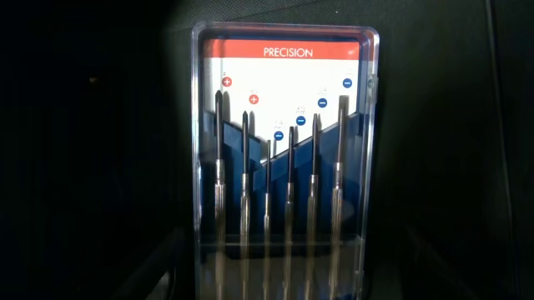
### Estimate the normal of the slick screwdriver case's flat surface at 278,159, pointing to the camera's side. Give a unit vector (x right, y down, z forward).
[0.05, 0.12, -0.99]

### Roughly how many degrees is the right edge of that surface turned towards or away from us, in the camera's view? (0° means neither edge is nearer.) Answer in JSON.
{"direction": "away", "degrees": 5}

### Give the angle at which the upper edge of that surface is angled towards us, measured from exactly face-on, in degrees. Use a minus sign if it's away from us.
9

